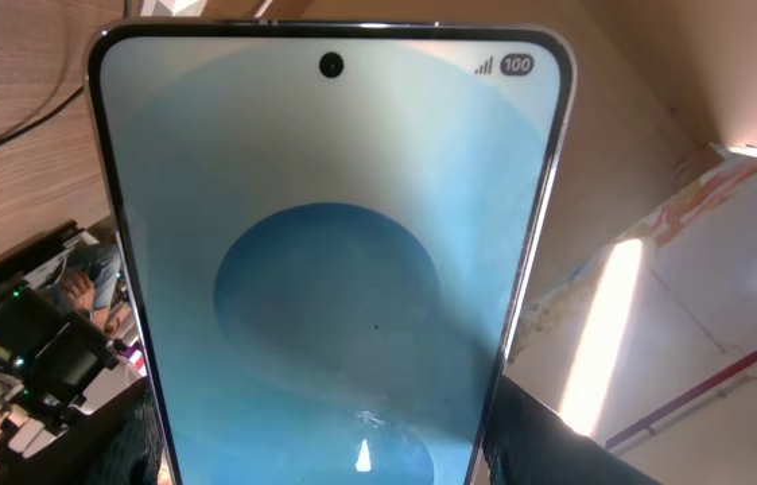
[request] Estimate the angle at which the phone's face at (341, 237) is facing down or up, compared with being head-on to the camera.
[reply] 25 degrees down
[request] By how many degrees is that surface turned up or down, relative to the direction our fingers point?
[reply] 1 degree up
